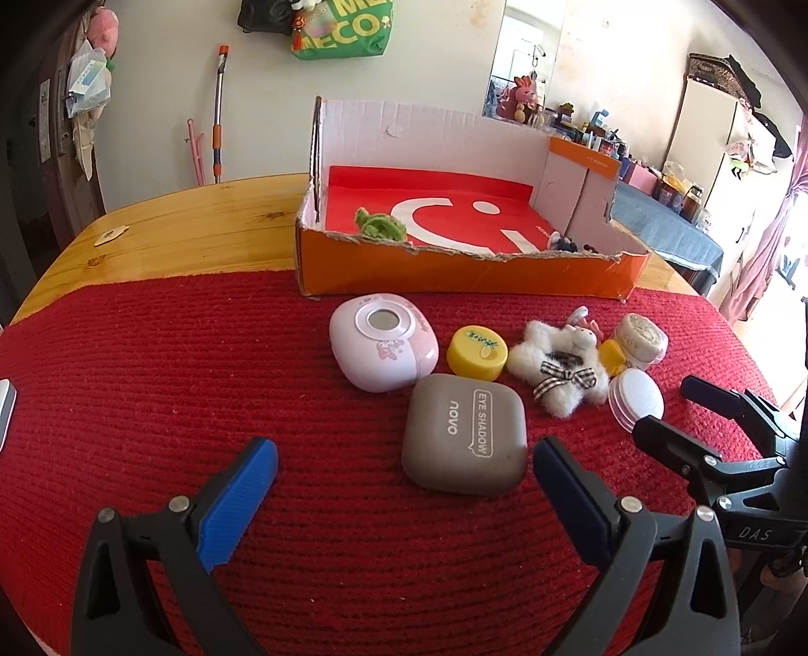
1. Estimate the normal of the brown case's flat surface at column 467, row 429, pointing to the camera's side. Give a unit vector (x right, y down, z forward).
(0.10, -0.71, -0.69)
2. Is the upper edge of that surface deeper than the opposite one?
yes
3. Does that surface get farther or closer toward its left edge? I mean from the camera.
closer
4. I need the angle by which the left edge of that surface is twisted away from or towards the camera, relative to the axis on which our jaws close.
5° towards
